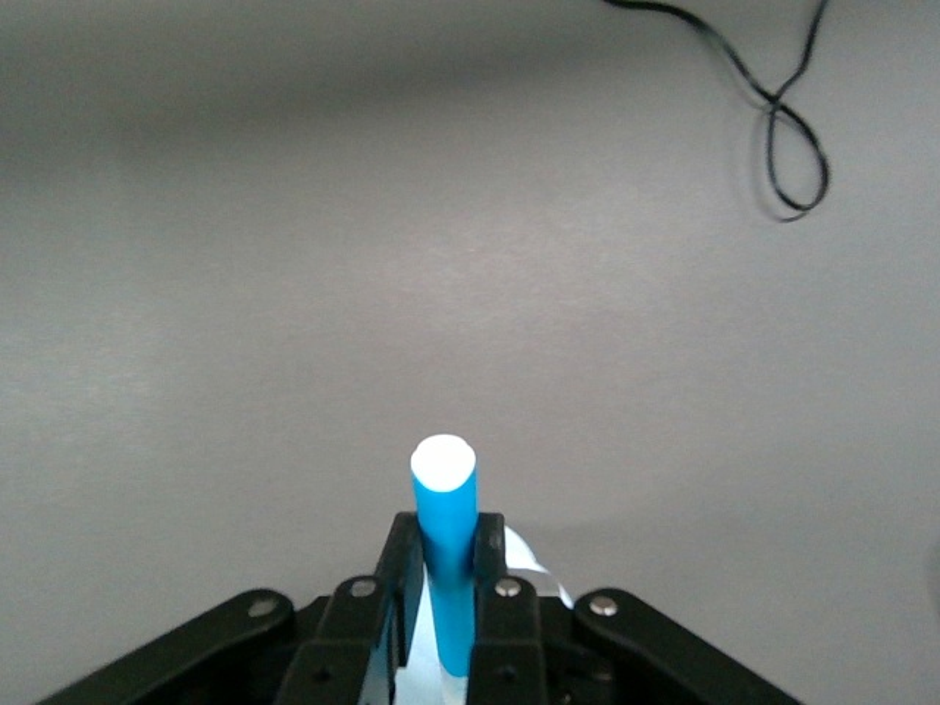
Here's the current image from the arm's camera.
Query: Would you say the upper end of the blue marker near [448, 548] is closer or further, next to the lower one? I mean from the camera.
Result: Closer
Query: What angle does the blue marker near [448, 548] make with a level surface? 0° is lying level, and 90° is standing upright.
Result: 38 degrees
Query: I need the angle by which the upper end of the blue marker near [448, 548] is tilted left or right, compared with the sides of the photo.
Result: Left by 4 degrees
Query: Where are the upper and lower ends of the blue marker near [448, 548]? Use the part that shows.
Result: [441, 435] and [456, 677]
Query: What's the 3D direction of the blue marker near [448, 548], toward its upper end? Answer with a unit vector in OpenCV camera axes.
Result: x=-0.02, y=-0.87, z=-0.50
